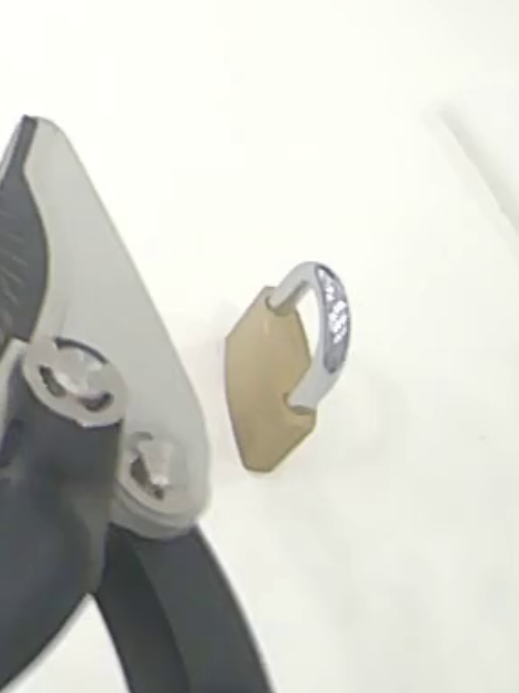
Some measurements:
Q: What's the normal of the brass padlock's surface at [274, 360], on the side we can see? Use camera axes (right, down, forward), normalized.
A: [-0.90, -0.09, -0.43]
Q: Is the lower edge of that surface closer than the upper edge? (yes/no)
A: Yes.
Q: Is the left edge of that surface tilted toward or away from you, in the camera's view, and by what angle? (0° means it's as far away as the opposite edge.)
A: Away by 64 degrees.
